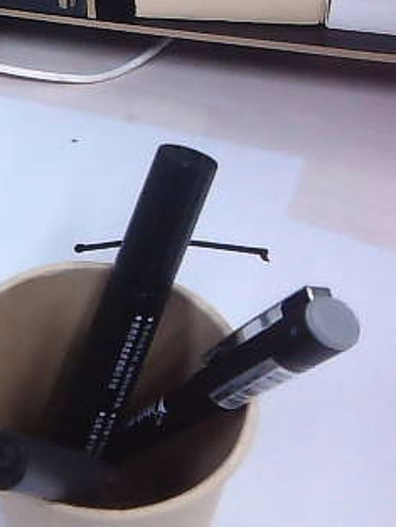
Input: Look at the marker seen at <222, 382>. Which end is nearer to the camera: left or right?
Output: Right.
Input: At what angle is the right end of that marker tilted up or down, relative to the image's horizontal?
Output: Up by 32°.
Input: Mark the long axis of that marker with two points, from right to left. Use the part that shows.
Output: <346, 304> and <104, 455>
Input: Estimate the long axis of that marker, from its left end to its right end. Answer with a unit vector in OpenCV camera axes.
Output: [0.47, -0.46, -0.75]
